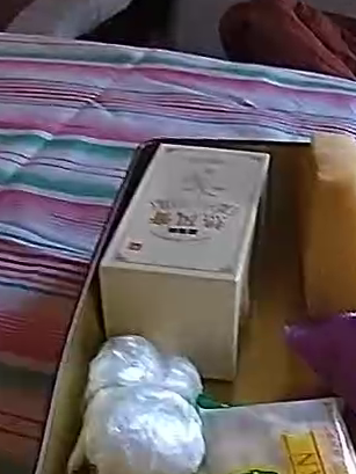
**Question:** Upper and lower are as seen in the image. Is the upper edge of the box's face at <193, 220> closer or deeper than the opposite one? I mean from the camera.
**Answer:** Deeper

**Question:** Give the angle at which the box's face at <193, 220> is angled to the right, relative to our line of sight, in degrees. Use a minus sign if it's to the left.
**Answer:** -1

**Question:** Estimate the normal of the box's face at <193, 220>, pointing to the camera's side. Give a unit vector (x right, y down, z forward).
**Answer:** [-0.03, -0.81, -0.58]

